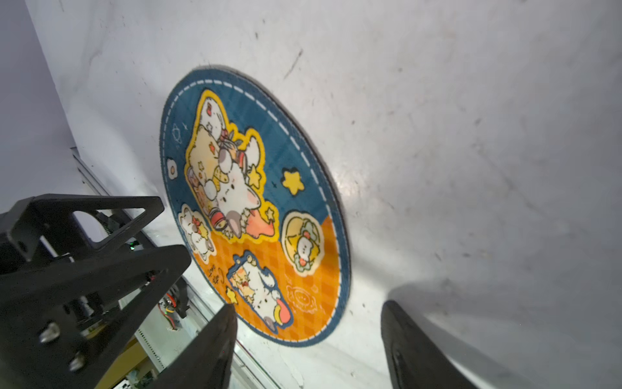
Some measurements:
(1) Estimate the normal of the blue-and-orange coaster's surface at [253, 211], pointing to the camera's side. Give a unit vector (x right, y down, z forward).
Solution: x=-0.55, y=0.33, z=-0.77
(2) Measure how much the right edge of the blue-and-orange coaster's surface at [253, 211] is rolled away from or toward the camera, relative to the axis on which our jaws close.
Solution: toward the camera by 34 degrees
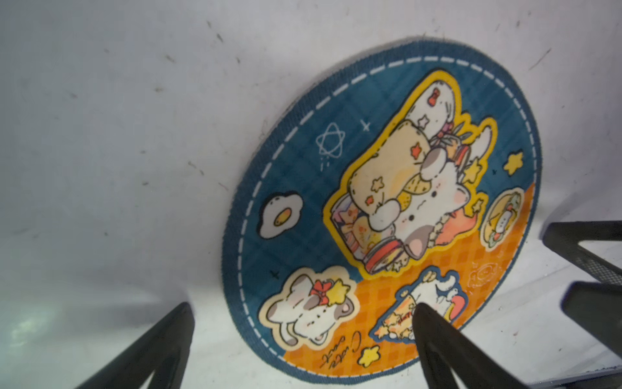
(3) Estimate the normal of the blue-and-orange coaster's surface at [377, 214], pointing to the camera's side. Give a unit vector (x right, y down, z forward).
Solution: x=0.27, y=0.32, z=-0.91
